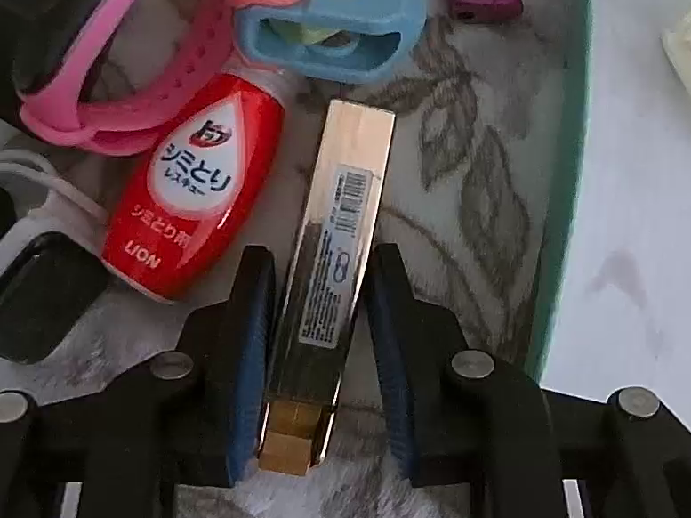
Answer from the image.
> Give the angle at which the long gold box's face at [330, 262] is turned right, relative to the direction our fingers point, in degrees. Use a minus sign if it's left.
-1
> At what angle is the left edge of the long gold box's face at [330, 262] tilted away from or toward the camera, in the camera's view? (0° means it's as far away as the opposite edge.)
Toward the camera by 1°.
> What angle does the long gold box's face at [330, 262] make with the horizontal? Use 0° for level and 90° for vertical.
6°.
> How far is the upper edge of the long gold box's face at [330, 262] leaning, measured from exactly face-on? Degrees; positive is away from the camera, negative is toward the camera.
0
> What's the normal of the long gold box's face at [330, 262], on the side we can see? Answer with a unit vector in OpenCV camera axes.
[0.04, 0.00, -1.00]
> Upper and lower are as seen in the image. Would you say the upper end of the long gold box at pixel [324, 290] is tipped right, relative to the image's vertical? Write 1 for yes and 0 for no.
1
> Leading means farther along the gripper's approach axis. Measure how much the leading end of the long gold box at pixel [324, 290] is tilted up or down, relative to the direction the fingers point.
Up by 61°.
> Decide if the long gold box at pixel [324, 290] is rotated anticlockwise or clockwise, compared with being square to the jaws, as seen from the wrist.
Clockwise.
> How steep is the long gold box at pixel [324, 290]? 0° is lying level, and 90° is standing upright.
2°.
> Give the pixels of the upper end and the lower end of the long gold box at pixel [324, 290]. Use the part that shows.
[363, 105] and [282, 473]
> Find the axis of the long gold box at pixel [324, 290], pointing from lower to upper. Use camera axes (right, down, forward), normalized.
[0.20, -0.98, 0.00]
